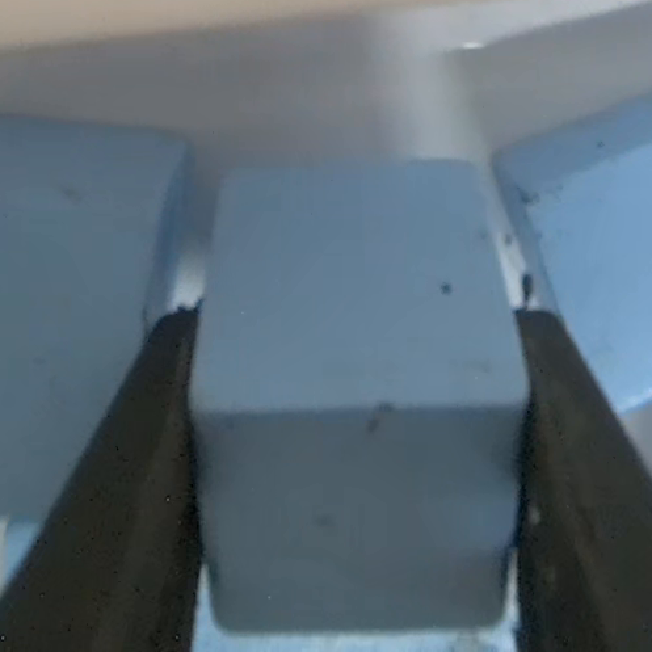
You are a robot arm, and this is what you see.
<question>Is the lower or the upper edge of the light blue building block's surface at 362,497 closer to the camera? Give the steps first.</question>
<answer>Normal (right, down, forward): [-0.01, 0.65, -0.76]
Result: Upper</answer>
